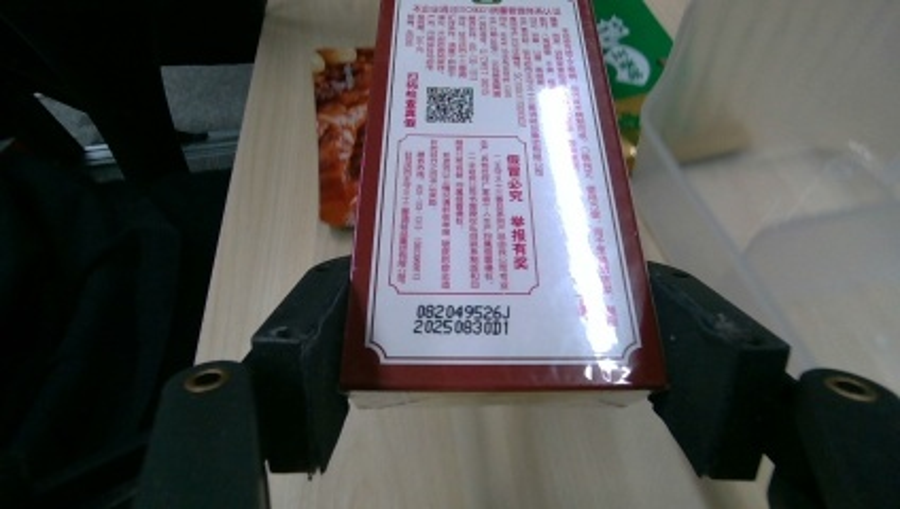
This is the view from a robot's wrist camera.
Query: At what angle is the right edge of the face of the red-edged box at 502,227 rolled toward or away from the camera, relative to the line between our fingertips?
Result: 1 degree toward
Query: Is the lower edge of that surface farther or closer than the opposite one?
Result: closer
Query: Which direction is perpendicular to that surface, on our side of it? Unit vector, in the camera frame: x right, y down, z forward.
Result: x=-0.01, y=-0.42, z=-0.91
